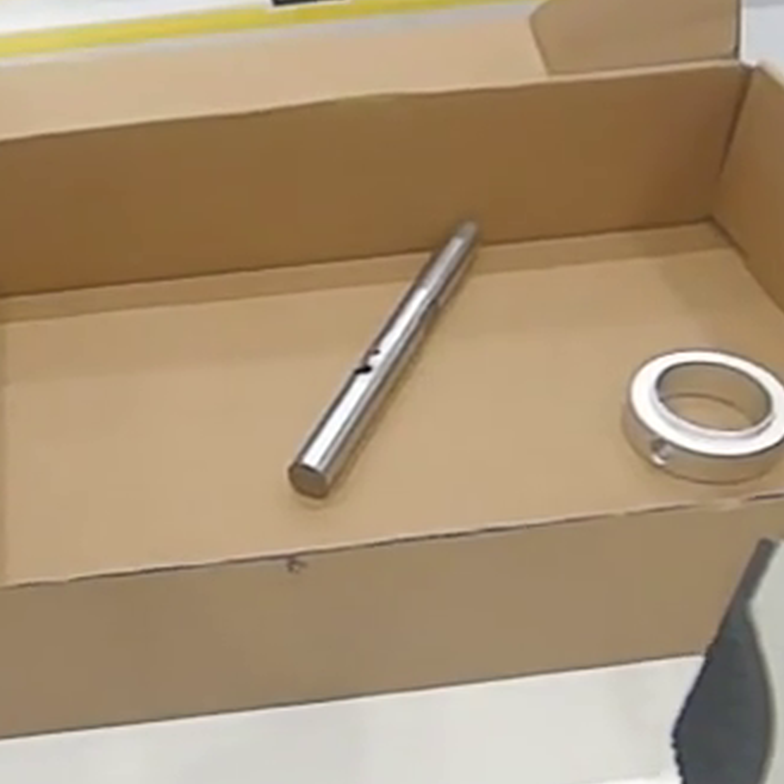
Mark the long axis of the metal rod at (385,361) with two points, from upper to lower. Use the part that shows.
(475,222) and (300,493)
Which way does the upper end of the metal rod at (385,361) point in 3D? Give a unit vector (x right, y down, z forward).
(0.35, -0.58, 0.73)
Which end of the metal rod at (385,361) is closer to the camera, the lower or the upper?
Lower
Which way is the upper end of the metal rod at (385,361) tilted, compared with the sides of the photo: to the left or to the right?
Right
